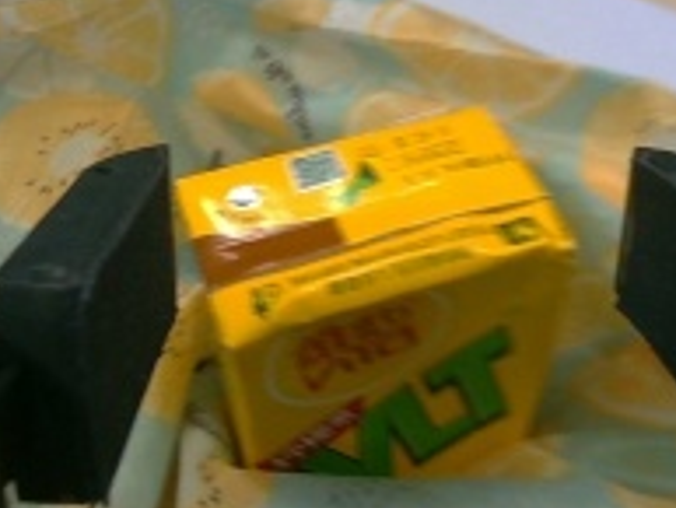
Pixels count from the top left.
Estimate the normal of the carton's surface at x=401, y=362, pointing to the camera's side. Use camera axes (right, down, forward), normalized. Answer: (0.26, 0.66, -0.70)
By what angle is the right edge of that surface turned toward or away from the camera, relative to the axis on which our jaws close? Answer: 15 degrees away from the camera
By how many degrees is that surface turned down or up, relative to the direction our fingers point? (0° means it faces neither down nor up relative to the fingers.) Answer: 18 degrees down
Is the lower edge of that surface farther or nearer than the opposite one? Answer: farther
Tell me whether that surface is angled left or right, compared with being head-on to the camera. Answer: right
